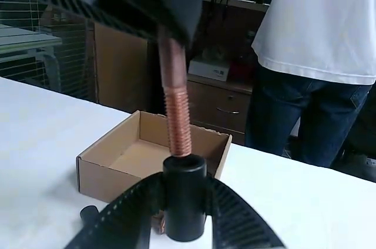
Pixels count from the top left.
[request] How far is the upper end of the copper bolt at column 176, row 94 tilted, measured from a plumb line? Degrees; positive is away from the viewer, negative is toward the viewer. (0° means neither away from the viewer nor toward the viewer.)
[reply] 7
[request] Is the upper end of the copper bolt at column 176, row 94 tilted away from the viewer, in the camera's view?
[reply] No.
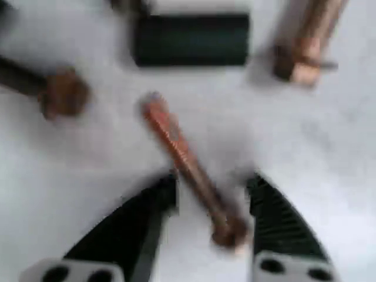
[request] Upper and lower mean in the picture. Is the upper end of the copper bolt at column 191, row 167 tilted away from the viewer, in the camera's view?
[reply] No.
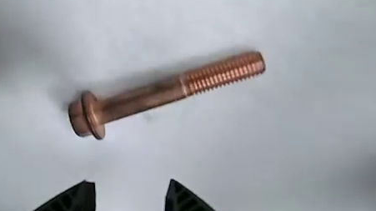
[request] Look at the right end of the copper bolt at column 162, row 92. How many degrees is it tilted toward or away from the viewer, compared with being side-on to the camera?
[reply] 7° toward the viewer.
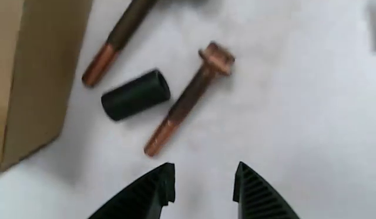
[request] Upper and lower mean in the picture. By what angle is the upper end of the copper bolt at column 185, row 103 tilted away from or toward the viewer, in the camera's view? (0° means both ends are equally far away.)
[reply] 17° toward the viewer.
